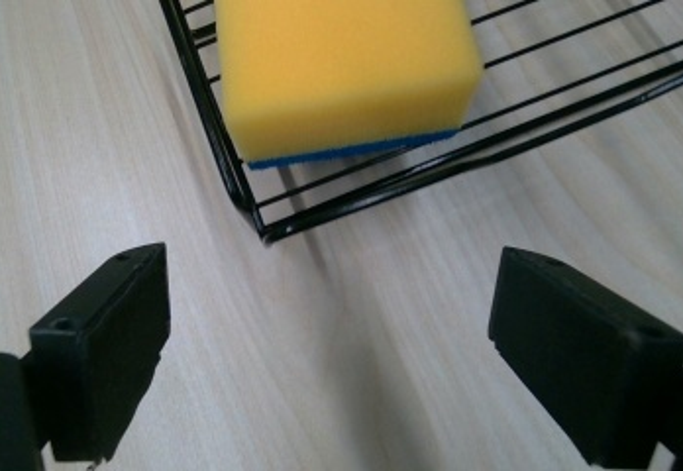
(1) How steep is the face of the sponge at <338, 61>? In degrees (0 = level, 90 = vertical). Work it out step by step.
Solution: Normal (right, down, forward): [0.02, -0.19, -0.98]
Up: [0.00, -0.25, -0.97]
Result: 4°
